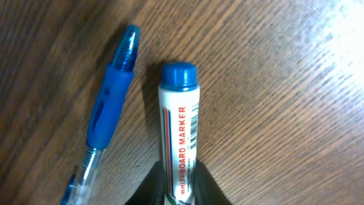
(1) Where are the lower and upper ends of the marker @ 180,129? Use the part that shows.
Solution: 180,204 and 179,62
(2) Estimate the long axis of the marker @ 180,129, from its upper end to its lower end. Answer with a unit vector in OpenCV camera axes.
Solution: [0.00, 0.94, 0.34]
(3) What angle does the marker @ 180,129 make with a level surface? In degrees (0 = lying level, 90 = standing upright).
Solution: 2 degrees
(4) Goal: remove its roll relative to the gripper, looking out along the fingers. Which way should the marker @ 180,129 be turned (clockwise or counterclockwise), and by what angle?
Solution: 0 degrees
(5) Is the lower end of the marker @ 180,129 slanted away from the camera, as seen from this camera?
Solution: Yes
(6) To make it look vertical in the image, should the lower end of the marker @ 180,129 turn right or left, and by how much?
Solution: 0 degrees
